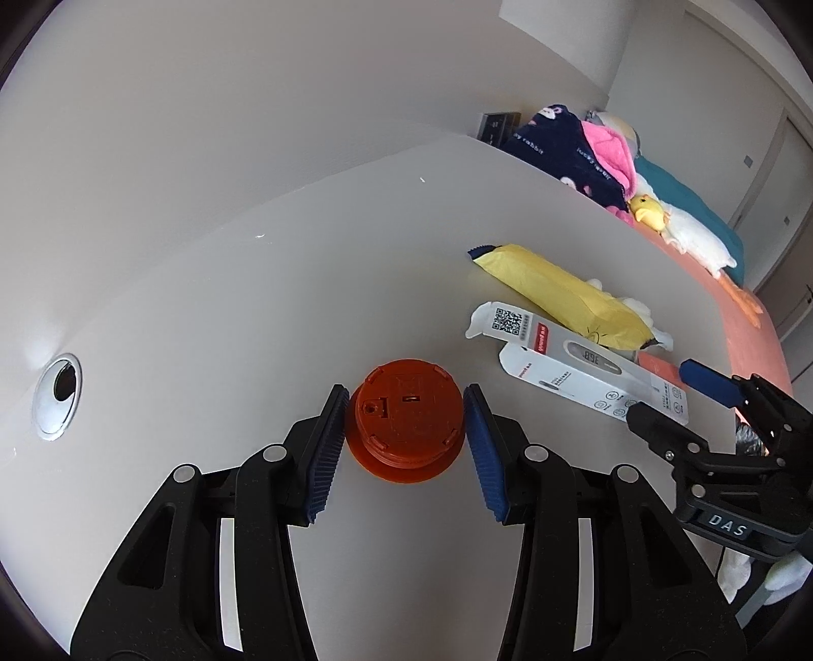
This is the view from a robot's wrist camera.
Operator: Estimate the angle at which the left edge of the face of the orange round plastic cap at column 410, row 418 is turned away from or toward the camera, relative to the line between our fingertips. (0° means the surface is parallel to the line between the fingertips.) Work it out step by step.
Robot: Normal (right, down, forward): [0.11, -0.52, -0.85]
Line between the fingertips: [1.00, 0.01, 0.01]
Result: Toward the camera by 6 degrees
